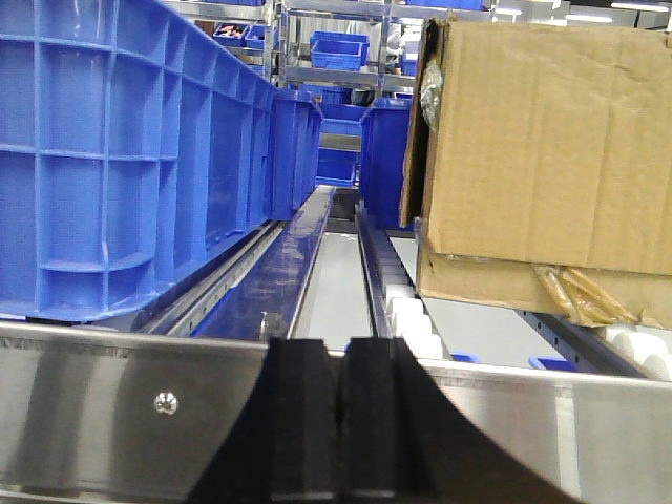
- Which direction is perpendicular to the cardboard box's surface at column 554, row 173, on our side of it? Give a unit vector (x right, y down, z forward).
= [-0.05, 0.19, -0.98]
